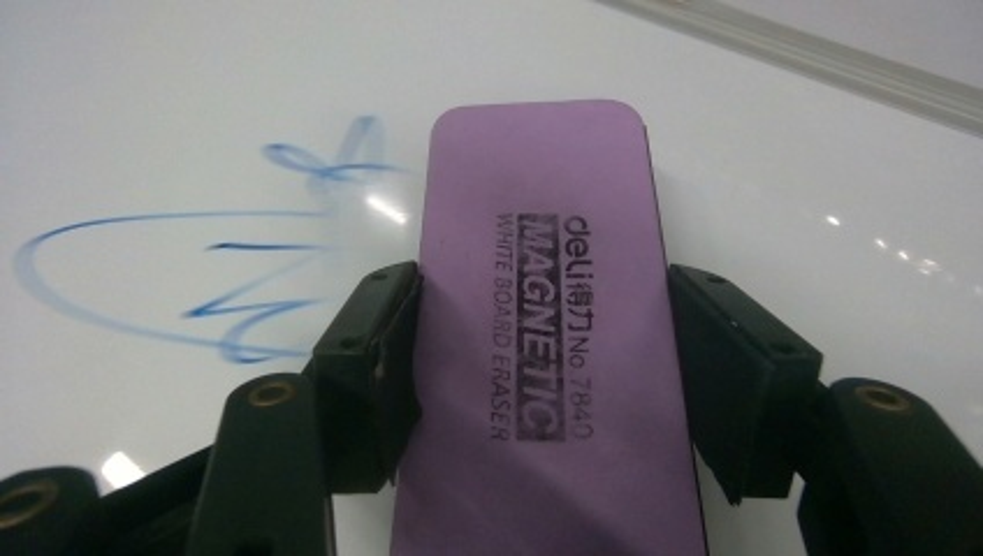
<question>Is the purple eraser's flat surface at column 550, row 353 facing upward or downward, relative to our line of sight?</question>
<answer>up</answer>
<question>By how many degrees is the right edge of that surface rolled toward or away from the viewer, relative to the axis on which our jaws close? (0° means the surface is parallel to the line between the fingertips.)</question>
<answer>toward by 5 degrees</answer>
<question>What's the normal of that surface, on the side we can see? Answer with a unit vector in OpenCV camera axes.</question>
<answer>(-0.08, -0.38, -0.92)</answer>
